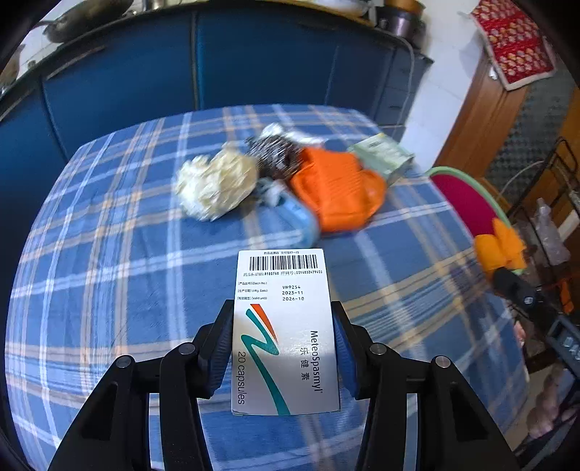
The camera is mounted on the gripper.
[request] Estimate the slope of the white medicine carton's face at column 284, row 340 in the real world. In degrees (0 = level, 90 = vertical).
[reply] 4°.
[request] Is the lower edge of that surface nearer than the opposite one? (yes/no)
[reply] Yes.
